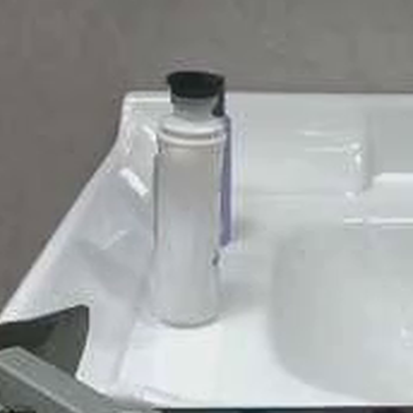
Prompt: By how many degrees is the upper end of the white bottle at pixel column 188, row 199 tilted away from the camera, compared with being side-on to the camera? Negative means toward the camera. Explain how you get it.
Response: Ends: upper column 196, row 76; lower column 180, row 324
Axis, lower to upper (right, down, forward): [0.06, -0.95, -0.31]
Result: -18

